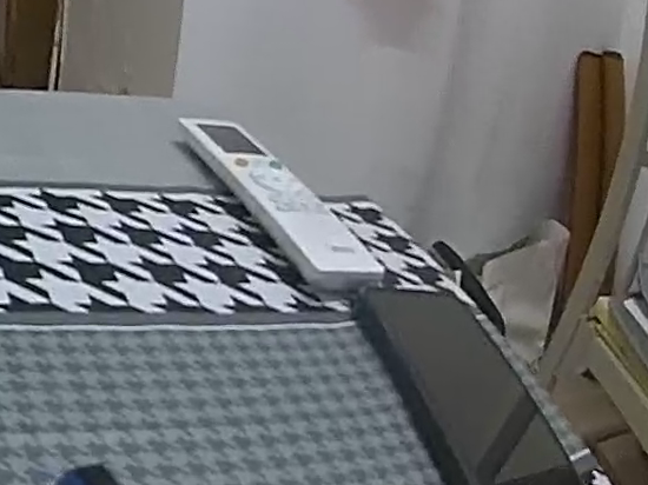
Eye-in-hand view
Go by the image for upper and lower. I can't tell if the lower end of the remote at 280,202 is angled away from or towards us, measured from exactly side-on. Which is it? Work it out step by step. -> Ends: lower 367,299; upper 185,112
Axis, upper to lower (right, down, forward): (0.54, 0.51, -0.67)
Result: towards us
